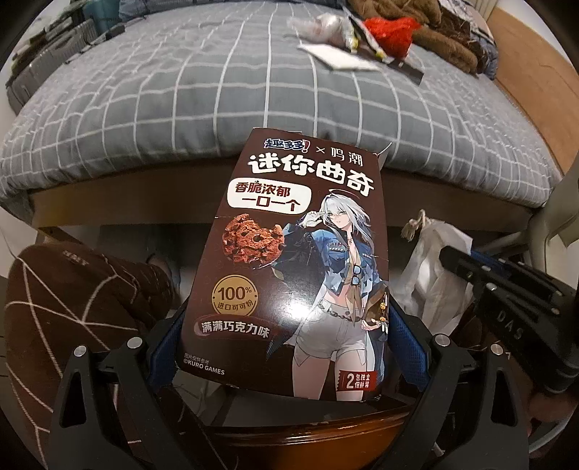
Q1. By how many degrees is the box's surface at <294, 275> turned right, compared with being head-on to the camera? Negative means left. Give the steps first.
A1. Normal (right, down, forward): (0.08, -0.48, -0.88)
Result: 6

